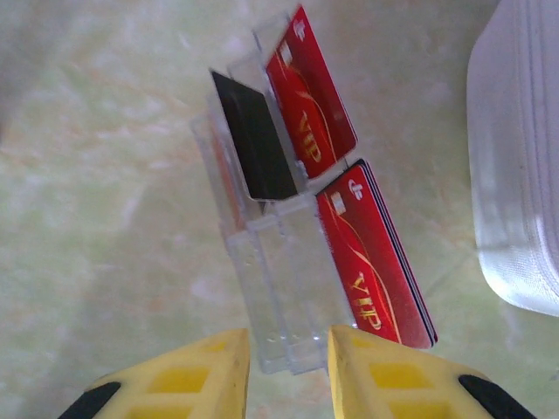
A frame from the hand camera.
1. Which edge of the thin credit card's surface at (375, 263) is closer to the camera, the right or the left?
right
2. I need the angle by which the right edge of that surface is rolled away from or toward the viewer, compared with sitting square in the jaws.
60 degrees toward
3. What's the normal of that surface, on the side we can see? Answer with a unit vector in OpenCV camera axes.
x=-0.87, y=0.18, z=-0.46
